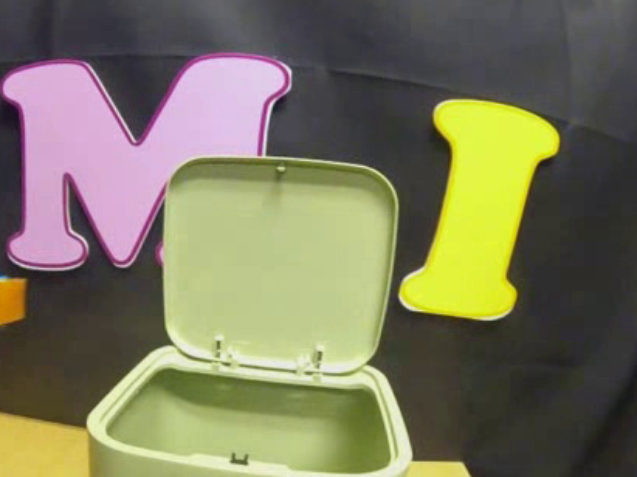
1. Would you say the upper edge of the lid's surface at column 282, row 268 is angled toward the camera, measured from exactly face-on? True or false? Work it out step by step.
Normal (right, down, forward): x=-0.05, y=0.16, z=-0.99
Result: true
